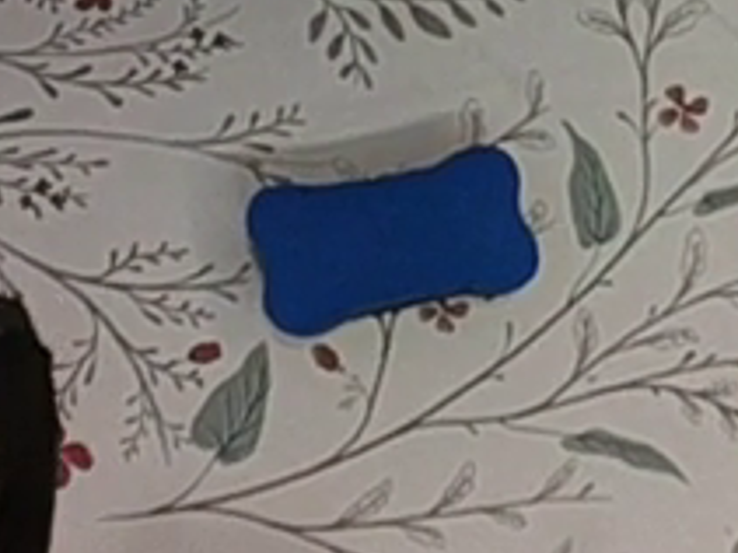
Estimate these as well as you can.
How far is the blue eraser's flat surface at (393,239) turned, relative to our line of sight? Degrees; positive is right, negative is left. 3
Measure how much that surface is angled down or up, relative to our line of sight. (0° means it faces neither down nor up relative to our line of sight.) Up by 3°.
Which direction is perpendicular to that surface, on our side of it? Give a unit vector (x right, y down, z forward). x=0.04, y=-0.02, z=-1.00
